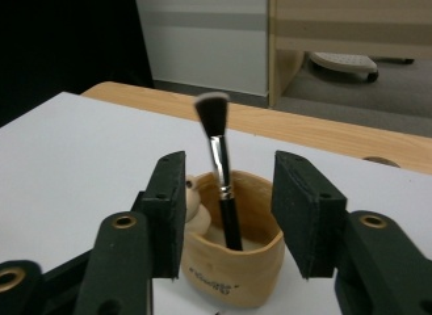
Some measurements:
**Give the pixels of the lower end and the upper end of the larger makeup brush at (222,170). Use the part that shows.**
(235,250) and (209,92)

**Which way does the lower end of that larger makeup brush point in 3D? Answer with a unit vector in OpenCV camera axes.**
x=0.17, y=0.99, z=-0.02

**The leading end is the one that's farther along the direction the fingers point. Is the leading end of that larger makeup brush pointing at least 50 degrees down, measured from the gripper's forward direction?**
No

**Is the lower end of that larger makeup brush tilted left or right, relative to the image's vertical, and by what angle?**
Right by 10 degrees

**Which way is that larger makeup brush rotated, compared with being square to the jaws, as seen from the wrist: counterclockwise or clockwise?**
Counterclockwise

